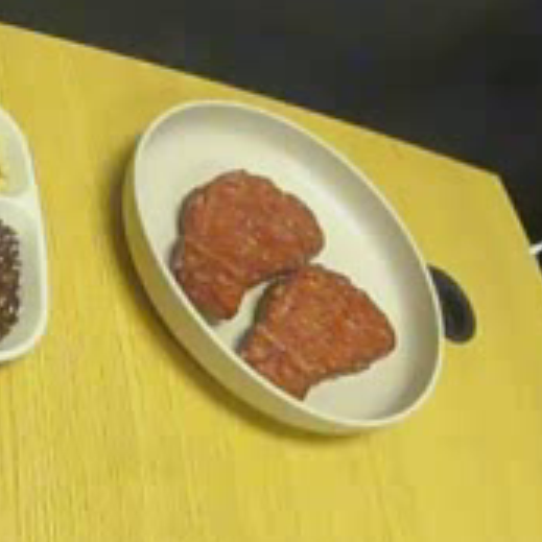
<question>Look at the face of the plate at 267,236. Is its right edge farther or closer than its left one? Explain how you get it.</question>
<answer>Normal (right, down, forward): x=0.61, y=-0.52, z=-0.59
Result: Farther.</answer>
